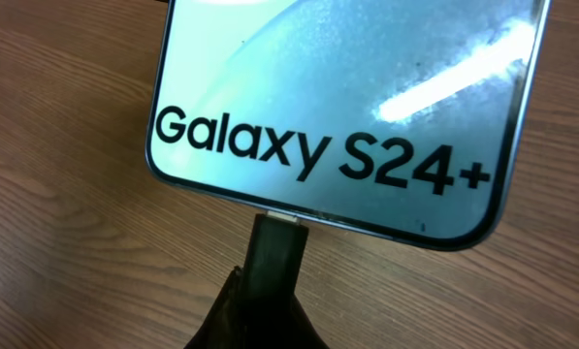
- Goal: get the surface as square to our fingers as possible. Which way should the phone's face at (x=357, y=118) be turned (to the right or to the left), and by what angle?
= turn it right by 11 degrees
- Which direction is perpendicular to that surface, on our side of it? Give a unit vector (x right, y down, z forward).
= [-0.11, 0.00, -0.99]
